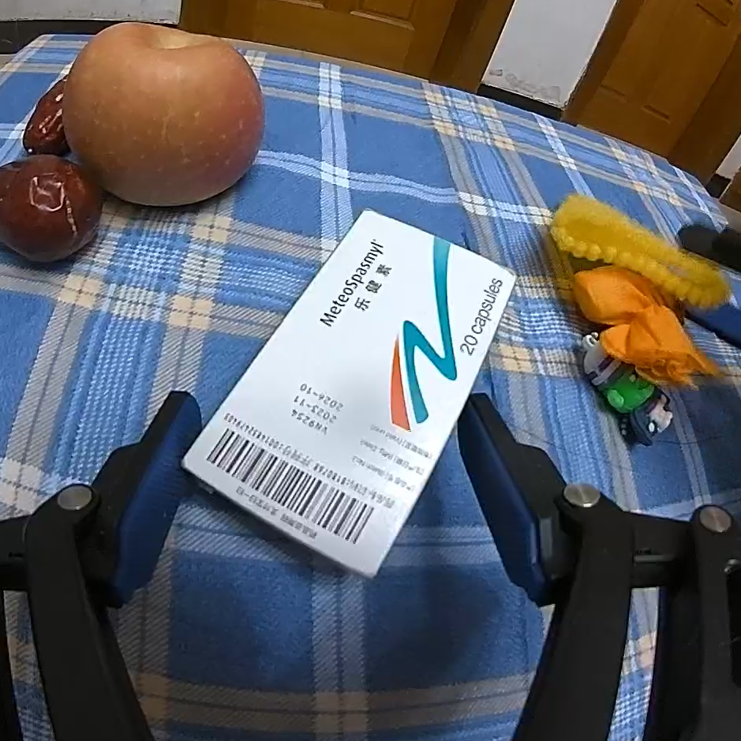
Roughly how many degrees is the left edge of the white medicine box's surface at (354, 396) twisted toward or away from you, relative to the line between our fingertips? Toward by 1 degree
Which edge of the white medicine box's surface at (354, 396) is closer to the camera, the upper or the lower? Lower
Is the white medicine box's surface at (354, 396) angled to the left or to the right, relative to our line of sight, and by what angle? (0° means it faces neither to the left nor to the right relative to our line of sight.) Right by 4 degrees
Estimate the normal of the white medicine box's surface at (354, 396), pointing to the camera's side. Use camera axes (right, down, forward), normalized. [0.10, -0.40, -0.91]
